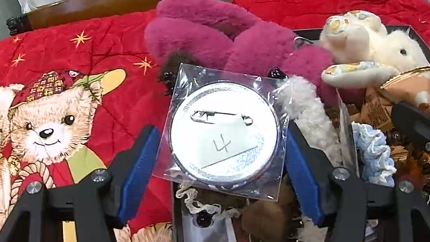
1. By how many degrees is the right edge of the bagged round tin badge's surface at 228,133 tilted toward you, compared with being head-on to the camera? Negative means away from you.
3
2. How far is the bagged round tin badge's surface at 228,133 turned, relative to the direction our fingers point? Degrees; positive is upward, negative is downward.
35
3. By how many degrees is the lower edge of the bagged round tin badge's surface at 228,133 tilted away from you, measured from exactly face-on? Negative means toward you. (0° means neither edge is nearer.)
-4
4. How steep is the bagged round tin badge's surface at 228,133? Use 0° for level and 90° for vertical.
23 degrees
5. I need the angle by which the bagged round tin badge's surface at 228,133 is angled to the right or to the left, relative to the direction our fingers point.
7 degrees left
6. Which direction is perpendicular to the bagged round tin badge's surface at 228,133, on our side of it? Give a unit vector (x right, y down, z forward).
[-0.11, -0.12, -0.99]
